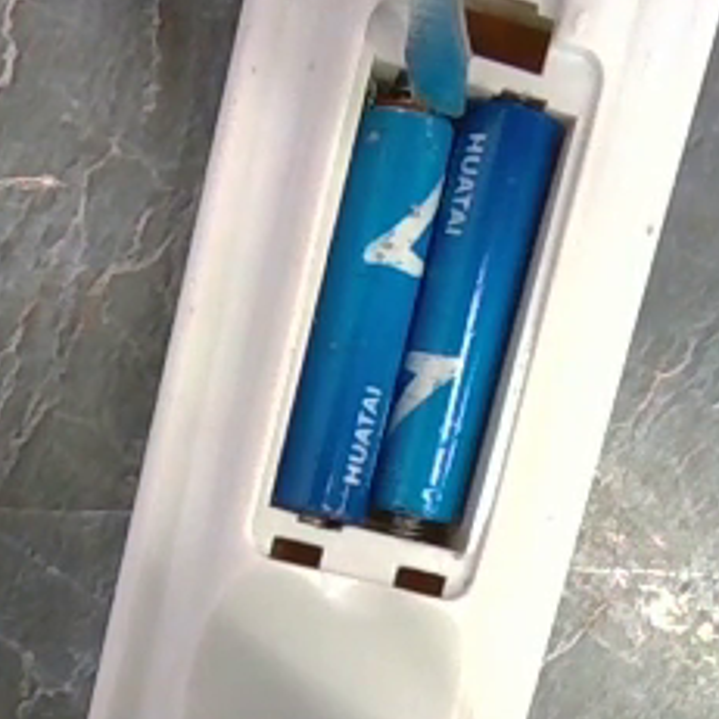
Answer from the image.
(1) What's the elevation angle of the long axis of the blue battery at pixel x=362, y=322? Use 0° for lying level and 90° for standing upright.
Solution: 1 degree.
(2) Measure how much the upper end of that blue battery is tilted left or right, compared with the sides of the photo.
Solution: Right by 13 degrees.
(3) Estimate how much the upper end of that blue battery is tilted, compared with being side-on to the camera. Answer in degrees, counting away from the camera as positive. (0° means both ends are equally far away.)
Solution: 7
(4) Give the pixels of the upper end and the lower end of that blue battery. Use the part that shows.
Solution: x=412, y=105 and x=316, y=520
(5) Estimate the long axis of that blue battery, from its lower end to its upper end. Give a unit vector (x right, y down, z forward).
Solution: [0.23, -0.97, 0.09]
